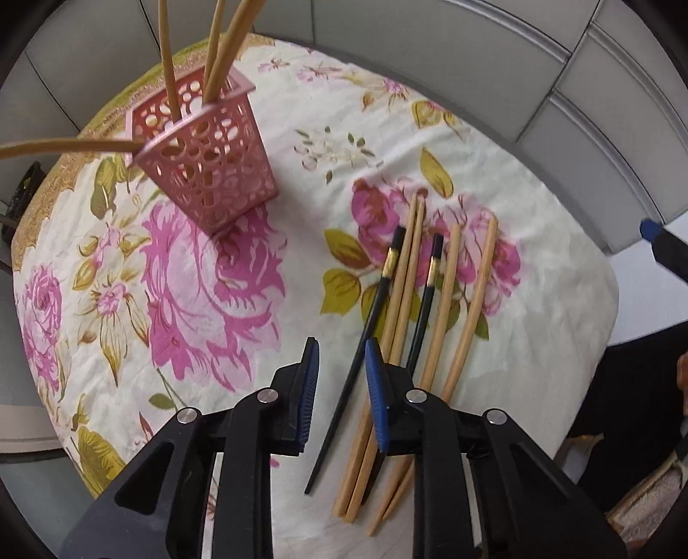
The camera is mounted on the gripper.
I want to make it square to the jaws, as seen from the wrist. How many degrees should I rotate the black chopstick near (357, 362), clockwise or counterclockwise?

turn it counterclockwise by 22 degrees

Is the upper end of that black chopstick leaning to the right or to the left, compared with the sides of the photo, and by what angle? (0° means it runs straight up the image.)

to the right by 20 degrees

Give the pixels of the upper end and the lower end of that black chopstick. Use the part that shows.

(401, 226) and (305, 493)

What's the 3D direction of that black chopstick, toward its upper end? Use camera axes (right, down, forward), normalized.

[0.34, -0.90, 0.27]

